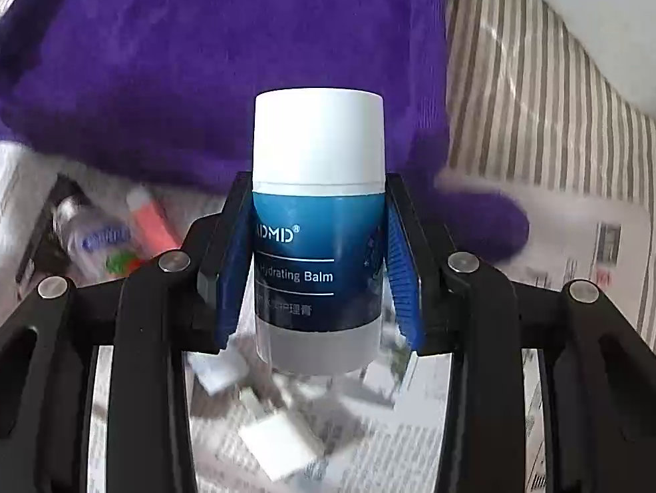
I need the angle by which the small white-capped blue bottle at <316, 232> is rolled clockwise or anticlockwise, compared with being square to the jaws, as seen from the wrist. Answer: anticlockwise by 3 degrees
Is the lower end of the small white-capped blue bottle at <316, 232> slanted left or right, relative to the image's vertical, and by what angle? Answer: right by 2 degrees
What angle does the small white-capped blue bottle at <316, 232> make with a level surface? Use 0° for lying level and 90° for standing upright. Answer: 12 degrees
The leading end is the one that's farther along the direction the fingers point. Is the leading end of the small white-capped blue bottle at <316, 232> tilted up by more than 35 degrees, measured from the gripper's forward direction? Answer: yes
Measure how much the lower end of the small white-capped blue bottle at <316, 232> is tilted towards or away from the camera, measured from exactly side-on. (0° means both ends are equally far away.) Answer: away by 3 degrees
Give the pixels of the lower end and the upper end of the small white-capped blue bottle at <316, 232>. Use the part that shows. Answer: <322, 375> and <310, 88>
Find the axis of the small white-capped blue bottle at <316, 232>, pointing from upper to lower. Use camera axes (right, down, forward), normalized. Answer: [0.04, 1.00, 0.08]
